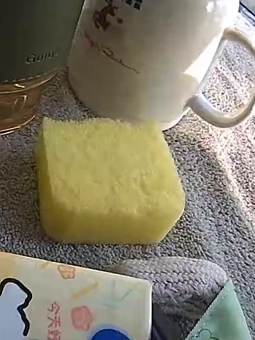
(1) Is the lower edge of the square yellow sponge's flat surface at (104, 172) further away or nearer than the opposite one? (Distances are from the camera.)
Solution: nearer
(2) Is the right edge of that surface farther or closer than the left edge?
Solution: farther
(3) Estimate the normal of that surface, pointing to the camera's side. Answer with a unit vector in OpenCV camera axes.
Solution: [0.39, -0.60, -0.70]
